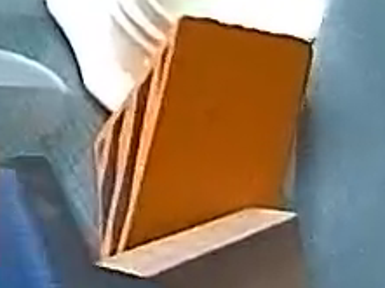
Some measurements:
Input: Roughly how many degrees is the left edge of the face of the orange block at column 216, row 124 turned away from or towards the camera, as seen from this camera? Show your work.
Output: Normal (right, down, forward): [0.40, 0.16, -0.90]
Result: 25 degrees towards the camera
